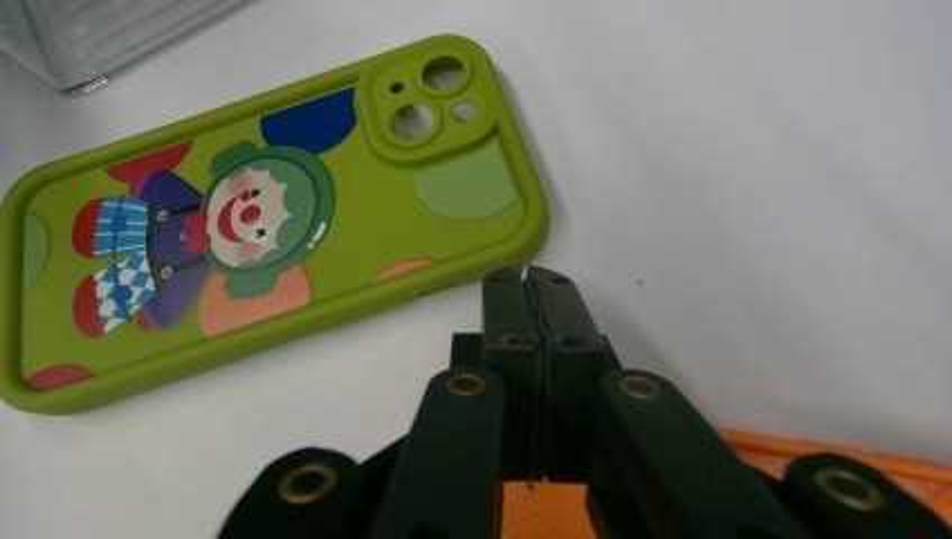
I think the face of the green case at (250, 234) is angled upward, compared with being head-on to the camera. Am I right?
Yes.
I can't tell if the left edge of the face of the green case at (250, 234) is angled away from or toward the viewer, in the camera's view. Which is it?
Away from the viewer.
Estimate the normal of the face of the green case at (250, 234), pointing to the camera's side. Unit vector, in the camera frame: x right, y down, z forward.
x=-0.10, y=-0.32, z=-0.94
